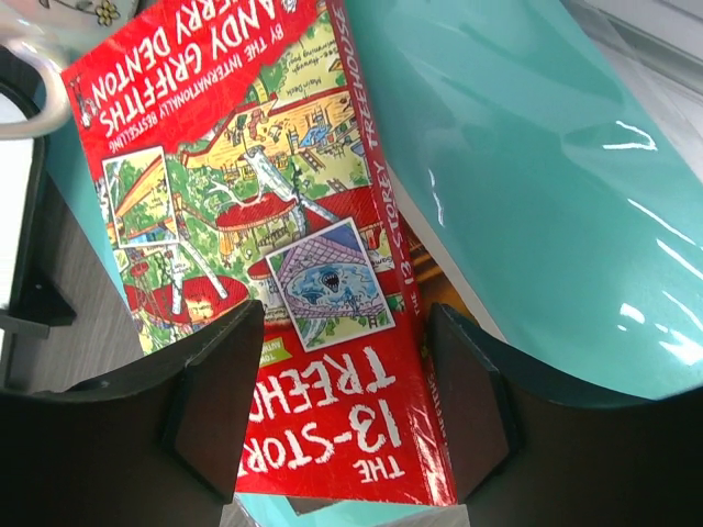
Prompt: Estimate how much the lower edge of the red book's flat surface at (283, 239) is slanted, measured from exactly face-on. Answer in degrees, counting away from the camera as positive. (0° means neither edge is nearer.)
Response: 8

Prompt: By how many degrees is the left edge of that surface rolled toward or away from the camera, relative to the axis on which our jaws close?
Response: Away from the camera by 23 deg

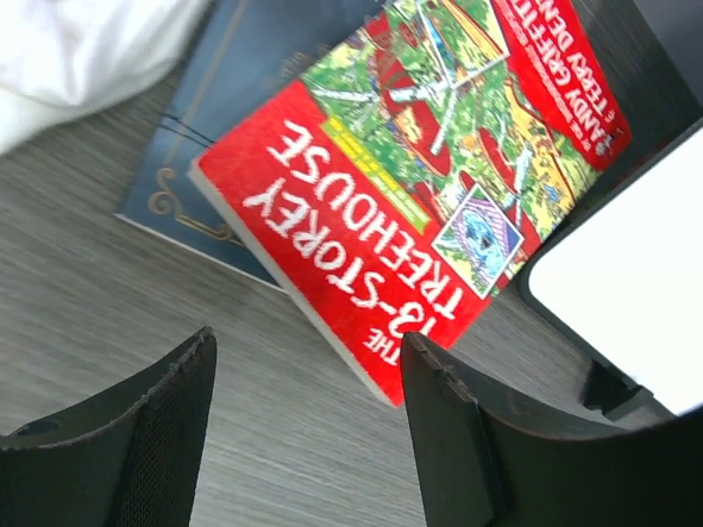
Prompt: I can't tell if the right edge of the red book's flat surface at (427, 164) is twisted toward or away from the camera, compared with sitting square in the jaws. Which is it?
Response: Away from the camera

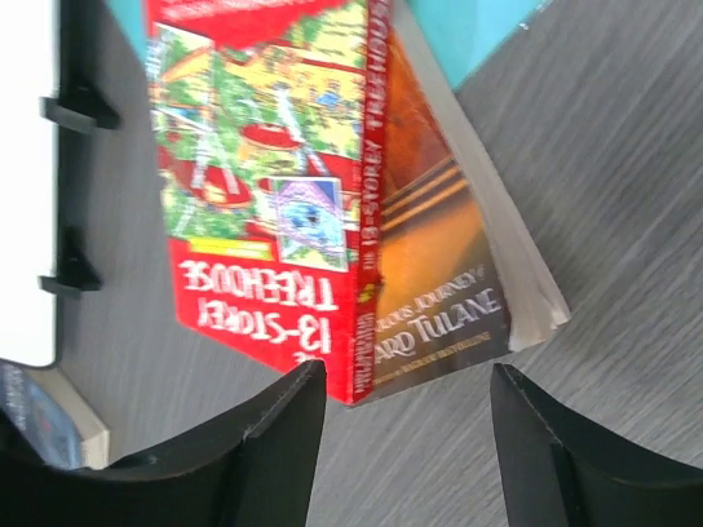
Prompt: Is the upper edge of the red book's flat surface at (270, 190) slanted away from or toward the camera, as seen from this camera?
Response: Toward the camera

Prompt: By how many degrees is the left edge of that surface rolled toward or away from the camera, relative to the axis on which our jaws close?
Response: Away from the camera by 32 deg

